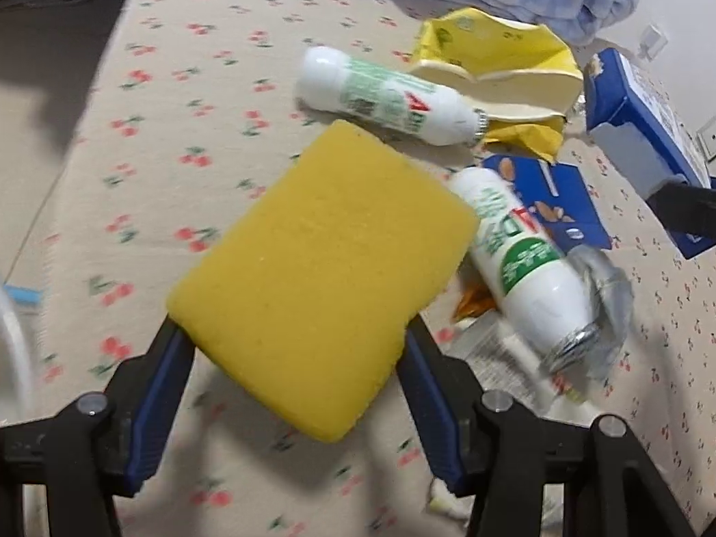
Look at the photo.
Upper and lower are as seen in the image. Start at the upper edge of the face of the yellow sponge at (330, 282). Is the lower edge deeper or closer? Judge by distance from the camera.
closer
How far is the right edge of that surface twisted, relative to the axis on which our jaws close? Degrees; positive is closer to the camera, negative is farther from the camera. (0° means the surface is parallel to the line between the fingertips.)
-7
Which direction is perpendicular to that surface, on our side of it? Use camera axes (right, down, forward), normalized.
(0.27, -0.38, -0.88)
